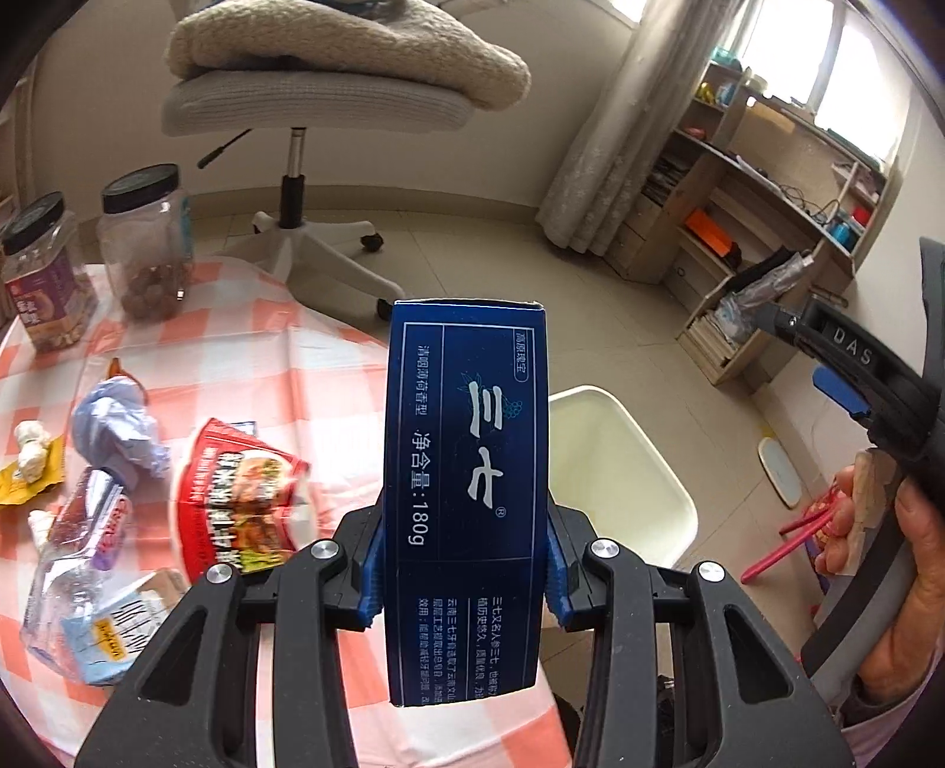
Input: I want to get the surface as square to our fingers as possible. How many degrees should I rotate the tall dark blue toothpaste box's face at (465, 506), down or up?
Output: turn it down by 23 deg
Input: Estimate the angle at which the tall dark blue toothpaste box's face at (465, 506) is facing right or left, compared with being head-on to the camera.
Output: right by 7 deg
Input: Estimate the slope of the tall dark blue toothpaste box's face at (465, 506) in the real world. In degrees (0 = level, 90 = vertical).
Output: 34 deg
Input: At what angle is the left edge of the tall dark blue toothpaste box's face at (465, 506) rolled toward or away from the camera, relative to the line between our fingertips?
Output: toward by 6 deg
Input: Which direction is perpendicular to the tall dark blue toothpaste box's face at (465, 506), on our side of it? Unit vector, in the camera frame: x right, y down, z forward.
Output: x=0.13, y=-0.15, z=-0.98
